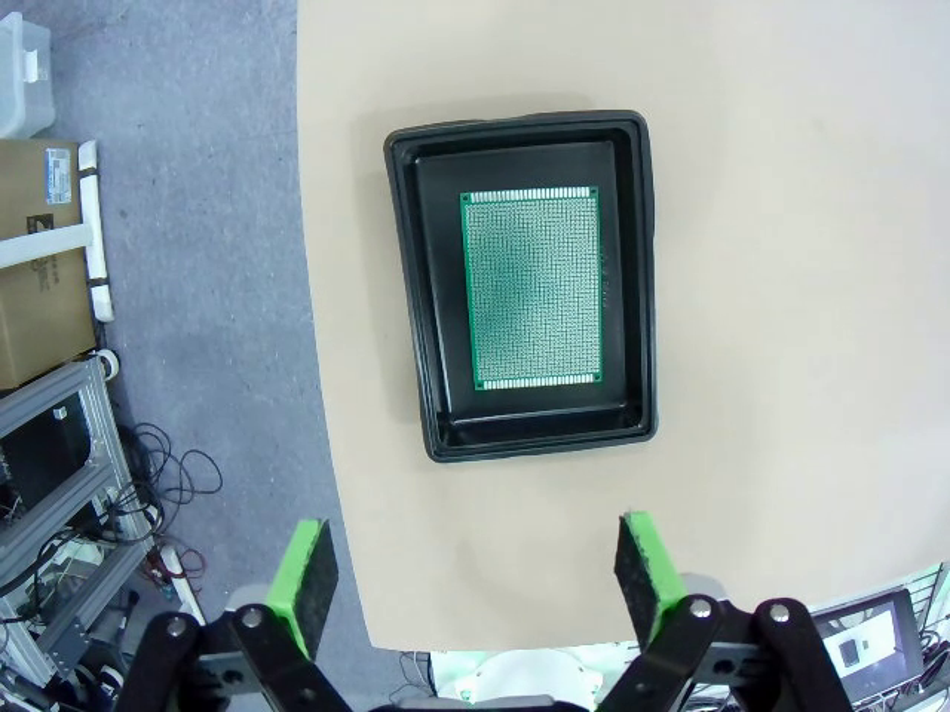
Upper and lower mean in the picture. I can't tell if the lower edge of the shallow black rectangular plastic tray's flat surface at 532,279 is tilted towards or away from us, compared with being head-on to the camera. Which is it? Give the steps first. Normal (right, down, forward): x=-0.02, y=0.30, z=-0.95
Result: away from us
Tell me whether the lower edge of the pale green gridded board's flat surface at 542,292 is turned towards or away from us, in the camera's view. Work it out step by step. Normal (right, down, forward): x=-0.02, y=0.30, z=-0.95
Result: away from us
